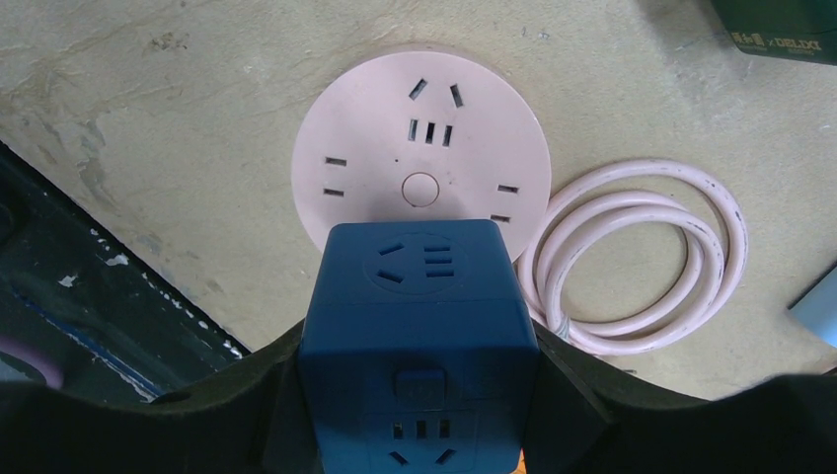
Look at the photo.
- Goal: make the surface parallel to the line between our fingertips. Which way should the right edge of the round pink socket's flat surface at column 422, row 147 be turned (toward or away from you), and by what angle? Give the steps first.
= Normal (right, down, forward): [-0.01, 0.46, -0.89]
Line between the fingertips: [1.00, 0.00, -0.02]
Result: 0°
